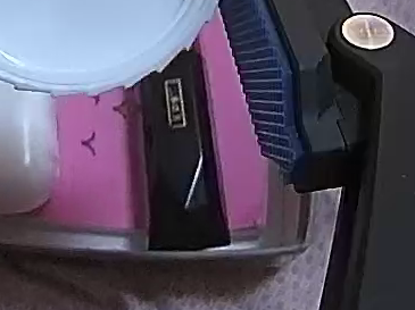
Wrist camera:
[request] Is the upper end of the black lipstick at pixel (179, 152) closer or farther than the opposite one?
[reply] farther
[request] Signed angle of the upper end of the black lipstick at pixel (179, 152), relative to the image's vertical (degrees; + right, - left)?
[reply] -6
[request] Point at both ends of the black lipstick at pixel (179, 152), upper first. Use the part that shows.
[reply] (168, 50) and (188, 252)
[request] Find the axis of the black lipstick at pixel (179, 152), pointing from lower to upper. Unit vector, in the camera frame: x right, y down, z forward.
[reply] [-0.13, -0.97, 0.20]
